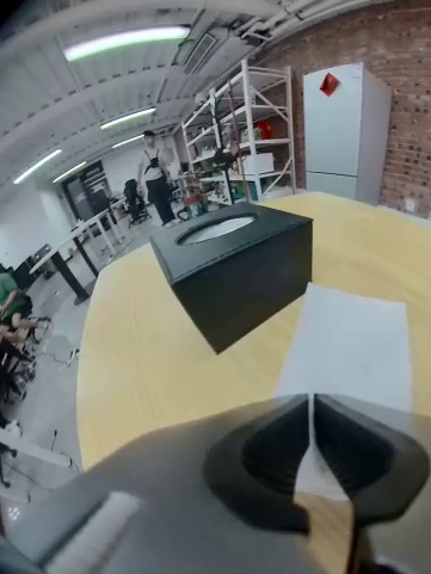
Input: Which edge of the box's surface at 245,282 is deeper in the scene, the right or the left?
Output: Right
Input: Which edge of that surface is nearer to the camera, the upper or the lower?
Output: Upper
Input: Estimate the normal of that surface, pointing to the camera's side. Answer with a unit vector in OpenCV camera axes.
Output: (0.36, 0.40, -0.84)
